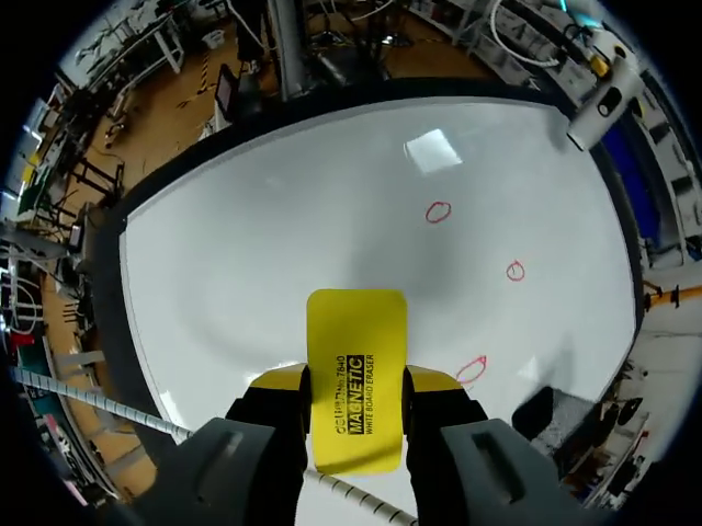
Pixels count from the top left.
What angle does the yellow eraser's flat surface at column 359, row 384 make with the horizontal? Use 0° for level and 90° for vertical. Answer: 6 degrees
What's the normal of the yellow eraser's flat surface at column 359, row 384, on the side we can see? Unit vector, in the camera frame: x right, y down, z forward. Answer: x=-0.02, y=-0.25, z=-0.97
